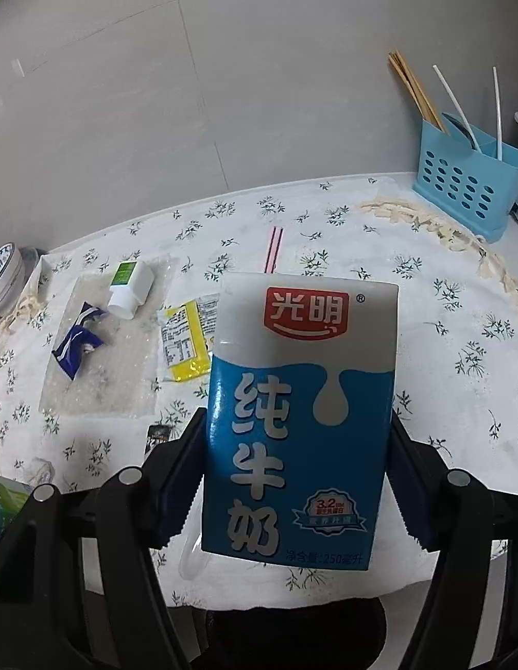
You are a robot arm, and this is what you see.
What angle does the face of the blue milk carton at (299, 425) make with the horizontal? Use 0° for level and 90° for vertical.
20°

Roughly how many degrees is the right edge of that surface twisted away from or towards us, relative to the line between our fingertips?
4° towards

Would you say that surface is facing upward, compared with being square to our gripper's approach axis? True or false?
True

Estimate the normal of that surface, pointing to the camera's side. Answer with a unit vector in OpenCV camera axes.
(-0.19, -0.16, -0.97)

